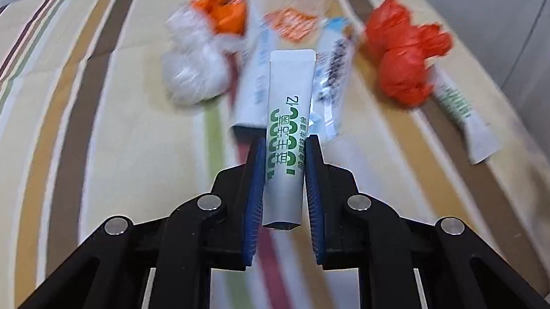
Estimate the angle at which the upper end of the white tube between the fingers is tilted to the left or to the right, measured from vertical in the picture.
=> Right by 4°.
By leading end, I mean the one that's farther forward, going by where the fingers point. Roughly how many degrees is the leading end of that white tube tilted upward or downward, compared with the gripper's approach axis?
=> Up by 43°.
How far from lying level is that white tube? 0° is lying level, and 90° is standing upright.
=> 15°.
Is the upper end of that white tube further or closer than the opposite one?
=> Further.
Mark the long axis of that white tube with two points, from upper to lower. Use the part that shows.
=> 293,48 and 280,229
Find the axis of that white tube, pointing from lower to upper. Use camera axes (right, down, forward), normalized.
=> [0.08, -0.96, 0.27]
